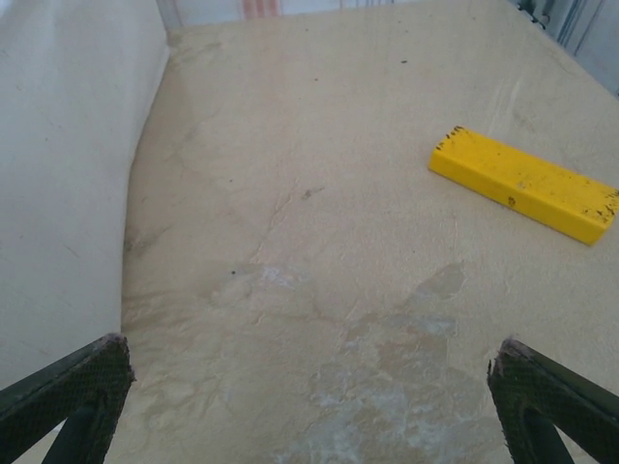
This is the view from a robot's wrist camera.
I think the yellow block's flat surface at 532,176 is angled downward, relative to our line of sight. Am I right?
No
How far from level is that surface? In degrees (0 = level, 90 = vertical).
2°
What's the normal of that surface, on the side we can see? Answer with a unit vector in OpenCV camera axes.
[-0.08, -0.59, -0.80]
